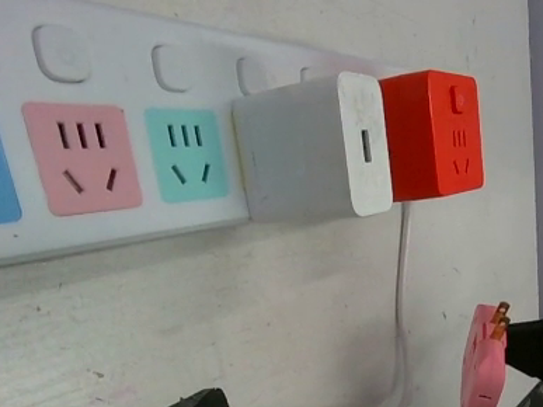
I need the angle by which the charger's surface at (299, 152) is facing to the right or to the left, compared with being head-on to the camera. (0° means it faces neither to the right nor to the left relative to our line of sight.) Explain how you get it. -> Normal (right, down, forward): (-0.68, 0.10, -0.73)
Result: to the left by 40°
